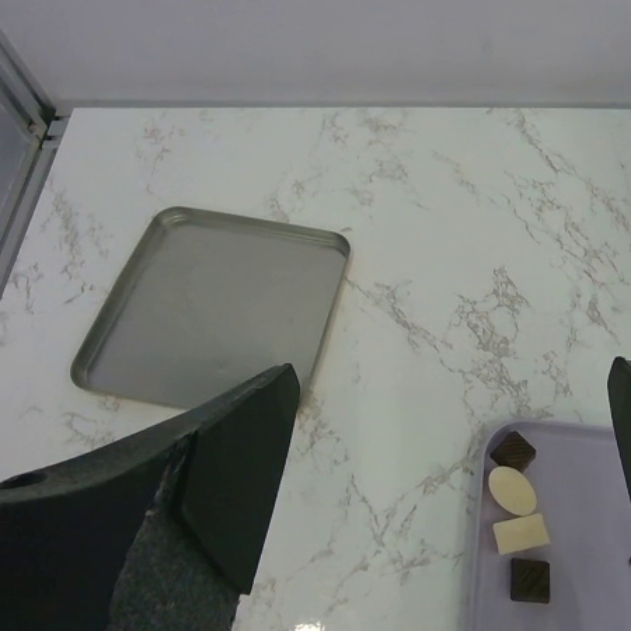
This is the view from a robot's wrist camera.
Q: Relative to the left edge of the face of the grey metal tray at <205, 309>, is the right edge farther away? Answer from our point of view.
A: No
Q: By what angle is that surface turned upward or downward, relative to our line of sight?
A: Up by 32°
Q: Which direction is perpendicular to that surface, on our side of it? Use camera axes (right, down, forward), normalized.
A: x=-0.15, y=-0.49, z=-0.86
